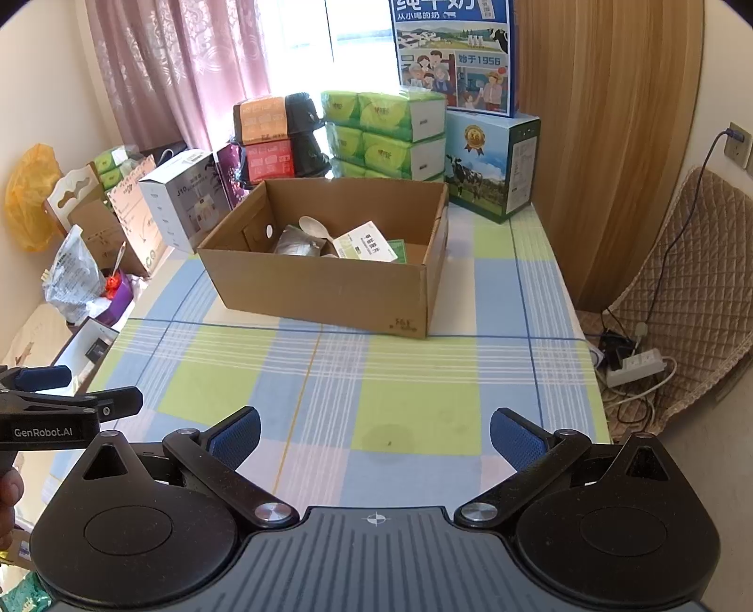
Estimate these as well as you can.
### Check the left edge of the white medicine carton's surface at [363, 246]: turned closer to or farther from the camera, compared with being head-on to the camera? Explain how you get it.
Normal (right, down, forward): [-0.34, -0.65, -0.68]
Result: farther from the camera

